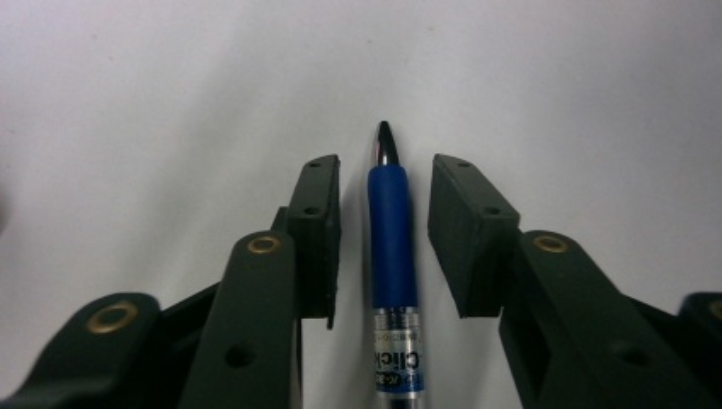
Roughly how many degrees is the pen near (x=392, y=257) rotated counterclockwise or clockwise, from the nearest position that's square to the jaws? 2° CCW
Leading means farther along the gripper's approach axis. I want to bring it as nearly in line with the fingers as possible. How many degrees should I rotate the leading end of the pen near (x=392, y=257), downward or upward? Turn it 52° down
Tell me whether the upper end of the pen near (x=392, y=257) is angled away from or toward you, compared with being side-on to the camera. Away
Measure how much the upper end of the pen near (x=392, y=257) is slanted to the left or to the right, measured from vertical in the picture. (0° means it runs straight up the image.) 3° left
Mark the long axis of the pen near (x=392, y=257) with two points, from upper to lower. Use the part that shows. (x=384, y=121) and (x=401, y=408)
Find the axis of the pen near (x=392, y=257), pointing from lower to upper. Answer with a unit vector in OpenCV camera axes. x=-0.03, y=-0.94, z=0.35
